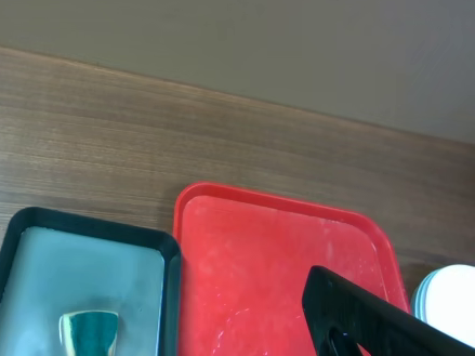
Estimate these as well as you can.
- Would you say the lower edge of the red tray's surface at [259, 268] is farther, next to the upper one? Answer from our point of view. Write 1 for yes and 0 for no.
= 0
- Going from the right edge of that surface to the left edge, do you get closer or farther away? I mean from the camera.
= closer
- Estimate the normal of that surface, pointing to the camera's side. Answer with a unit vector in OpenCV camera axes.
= x=0.42, y=-0.46, z=-0.78
